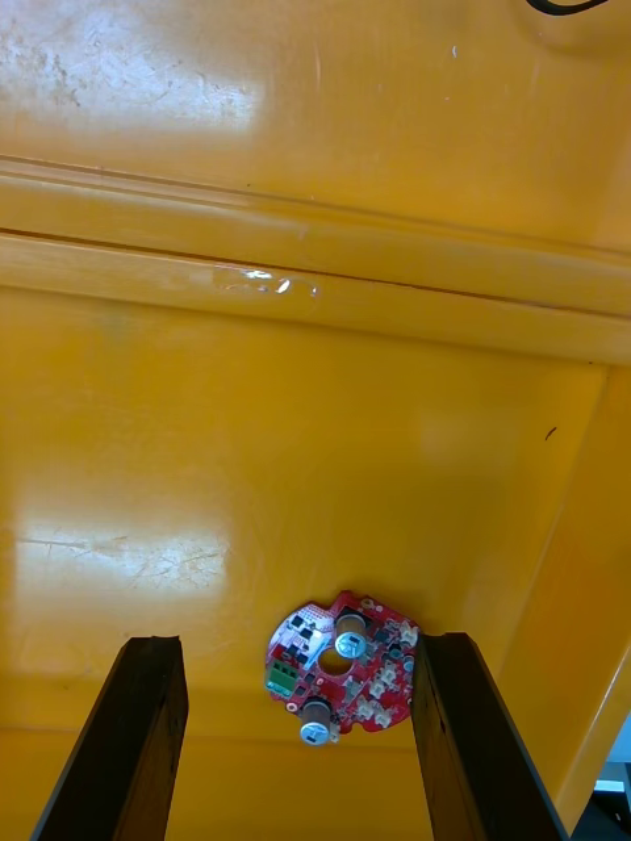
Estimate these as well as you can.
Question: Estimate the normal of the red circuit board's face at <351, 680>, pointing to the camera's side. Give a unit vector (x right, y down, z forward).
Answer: [-0.08, 0.28, -0.96]

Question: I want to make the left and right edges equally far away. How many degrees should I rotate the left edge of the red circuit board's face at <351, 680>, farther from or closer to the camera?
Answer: Turn it closer to the camera by 2°

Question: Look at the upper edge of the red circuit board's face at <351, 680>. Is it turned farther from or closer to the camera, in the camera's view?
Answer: Closer to the camera

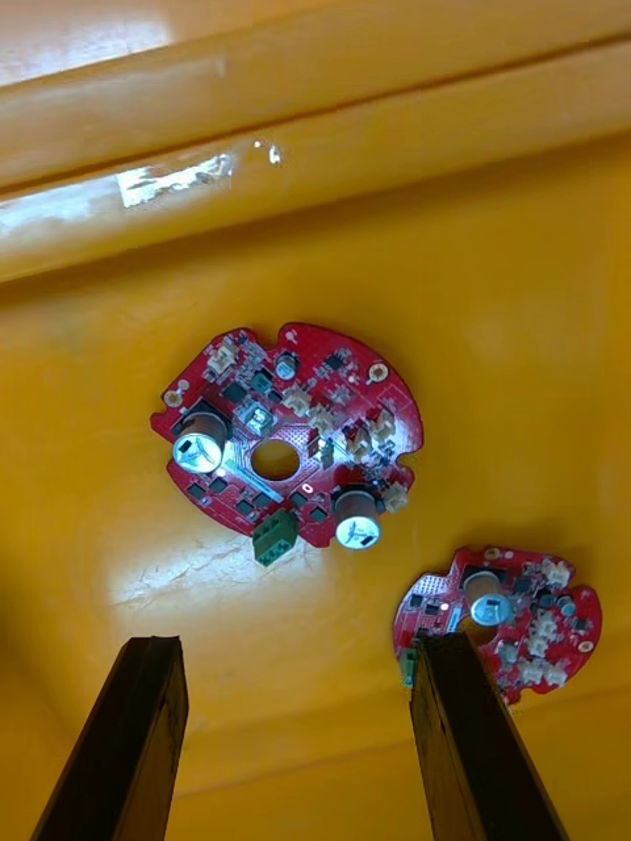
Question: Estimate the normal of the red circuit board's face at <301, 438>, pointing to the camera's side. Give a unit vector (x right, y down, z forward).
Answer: [0.04, 0.48, -0.88]

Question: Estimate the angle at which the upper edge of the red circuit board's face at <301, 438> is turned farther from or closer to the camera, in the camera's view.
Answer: Closer to the camera by 30°

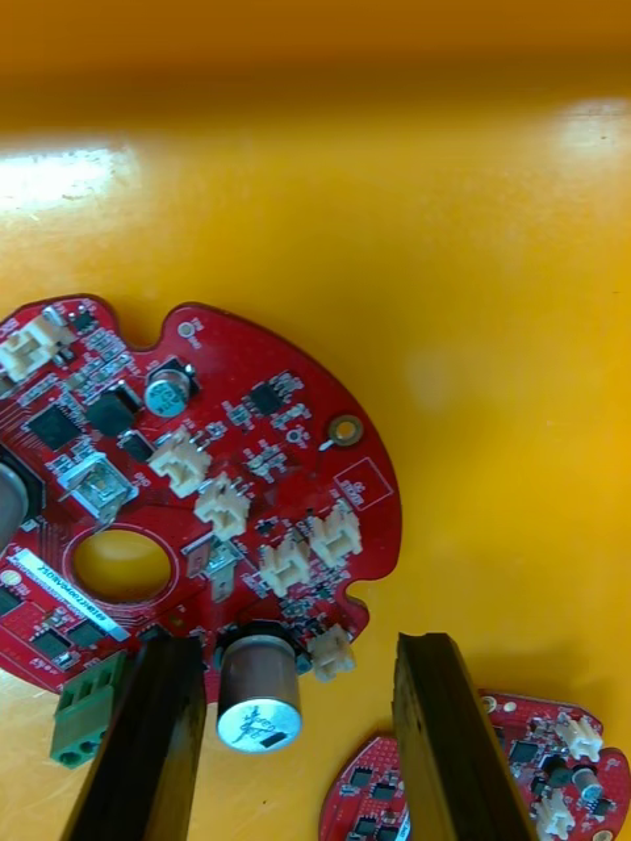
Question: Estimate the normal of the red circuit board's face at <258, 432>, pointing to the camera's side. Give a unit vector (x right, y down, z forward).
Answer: [0.24, 0.36, -0.90]

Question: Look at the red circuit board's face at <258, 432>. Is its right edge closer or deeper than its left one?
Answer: Deeper

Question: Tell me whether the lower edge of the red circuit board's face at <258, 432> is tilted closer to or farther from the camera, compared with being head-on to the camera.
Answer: Farther from the camera

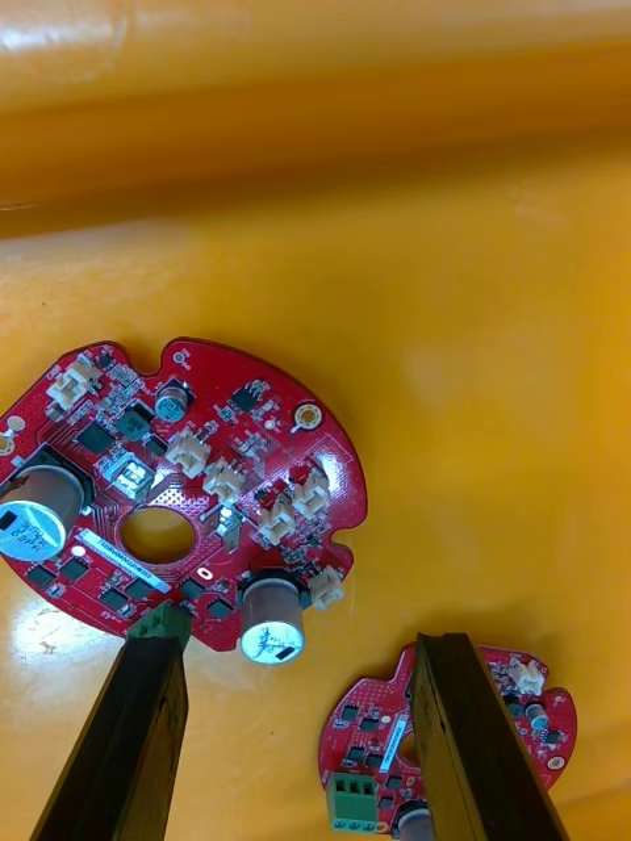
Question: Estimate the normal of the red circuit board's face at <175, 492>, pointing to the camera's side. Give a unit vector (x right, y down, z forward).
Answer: [0.15, 0.43, -0.89]

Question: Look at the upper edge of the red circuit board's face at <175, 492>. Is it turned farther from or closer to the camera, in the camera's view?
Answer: Closer to the camera

